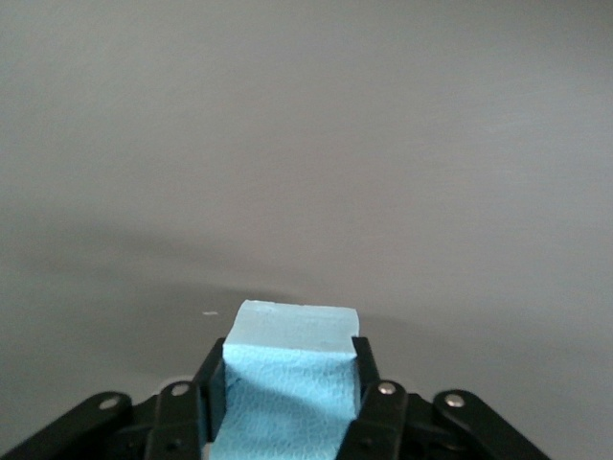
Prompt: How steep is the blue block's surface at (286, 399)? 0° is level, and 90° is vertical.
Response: 6 degrees

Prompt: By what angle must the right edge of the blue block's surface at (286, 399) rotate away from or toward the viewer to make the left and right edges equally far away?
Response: Turn it away from the viewer by 4 degrees

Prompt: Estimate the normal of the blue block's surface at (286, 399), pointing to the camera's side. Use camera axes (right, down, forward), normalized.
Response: x=-0.02, y=0.01, z=-1.00

